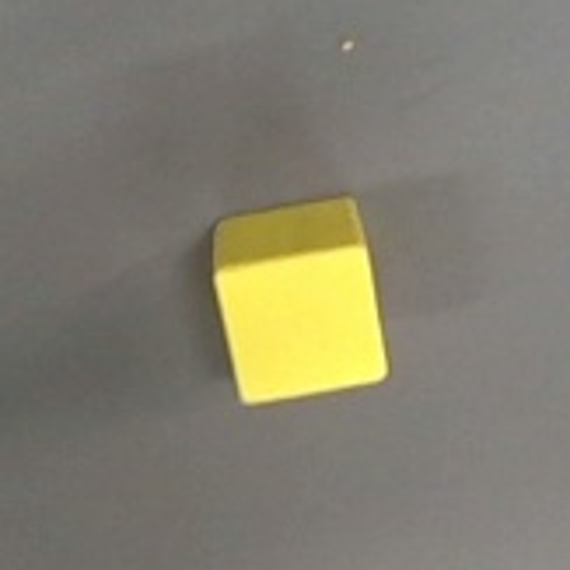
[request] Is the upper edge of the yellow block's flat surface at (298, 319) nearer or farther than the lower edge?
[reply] Nearer.
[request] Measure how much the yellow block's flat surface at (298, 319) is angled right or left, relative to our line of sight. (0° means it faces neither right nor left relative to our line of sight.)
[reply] Left by 1 degree.
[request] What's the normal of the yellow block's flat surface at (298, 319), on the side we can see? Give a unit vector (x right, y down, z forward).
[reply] x=-0.03, y=0.37, z=-0.93
